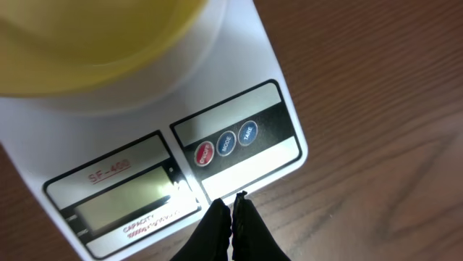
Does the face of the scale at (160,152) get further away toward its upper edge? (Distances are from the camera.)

Nope

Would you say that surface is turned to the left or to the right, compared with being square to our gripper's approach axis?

To the right

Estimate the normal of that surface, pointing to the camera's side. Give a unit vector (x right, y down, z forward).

(0.21, 0.17, -0.96)

